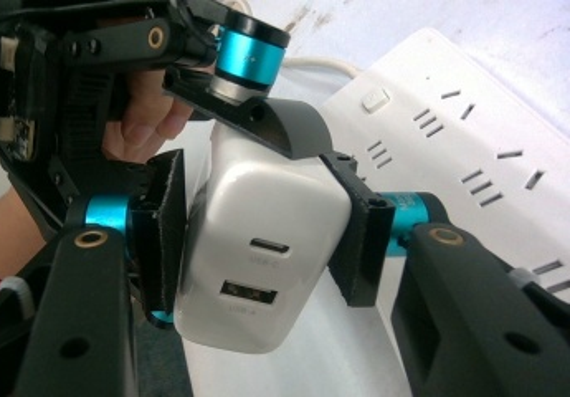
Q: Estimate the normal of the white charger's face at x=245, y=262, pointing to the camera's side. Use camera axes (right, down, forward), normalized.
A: (0.08, 0.41, -0.91)
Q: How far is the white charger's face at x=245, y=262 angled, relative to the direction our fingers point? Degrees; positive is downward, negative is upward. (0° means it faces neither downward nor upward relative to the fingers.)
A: 7
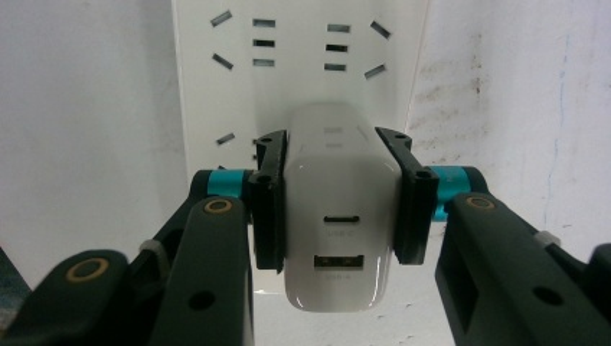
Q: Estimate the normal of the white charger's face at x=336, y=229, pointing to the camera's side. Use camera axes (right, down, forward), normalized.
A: (-0.01, 0.34, -0.94)
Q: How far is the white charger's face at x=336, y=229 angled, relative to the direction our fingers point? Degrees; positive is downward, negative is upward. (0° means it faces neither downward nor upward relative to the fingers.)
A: 2
